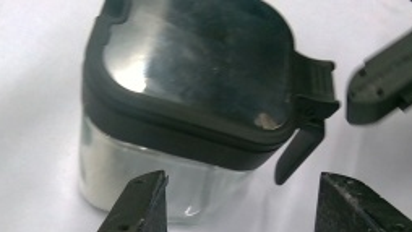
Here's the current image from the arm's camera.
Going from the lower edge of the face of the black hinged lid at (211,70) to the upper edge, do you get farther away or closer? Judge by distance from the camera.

farther away

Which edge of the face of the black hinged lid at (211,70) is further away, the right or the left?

the right edge

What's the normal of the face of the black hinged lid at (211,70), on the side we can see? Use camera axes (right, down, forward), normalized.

x=0.29, y=-0.58, z=-0.76

